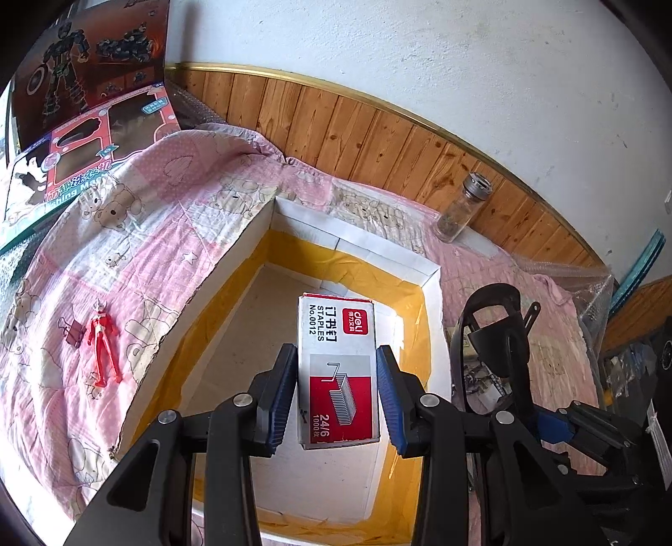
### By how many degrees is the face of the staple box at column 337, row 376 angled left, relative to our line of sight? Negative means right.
-15

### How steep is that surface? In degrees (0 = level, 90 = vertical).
14°

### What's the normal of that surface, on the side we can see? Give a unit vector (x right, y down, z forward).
[0.26, -0.46, -0.85]

